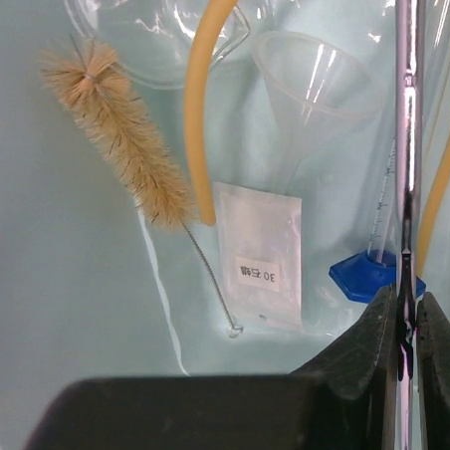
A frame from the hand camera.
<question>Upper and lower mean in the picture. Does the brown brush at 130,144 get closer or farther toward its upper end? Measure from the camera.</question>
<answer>closer</answer>
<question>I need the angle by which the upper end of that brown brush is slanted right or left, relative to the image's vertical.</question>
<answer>33 deg left</answer>
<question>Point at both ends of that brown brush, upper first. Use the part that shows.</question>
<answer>66,46 and 182,226</answer>
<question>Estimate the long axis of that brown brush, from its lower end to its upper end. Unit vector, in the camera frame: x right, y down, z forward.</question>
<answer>(-0.35, -0.71, -0.61)</answer>
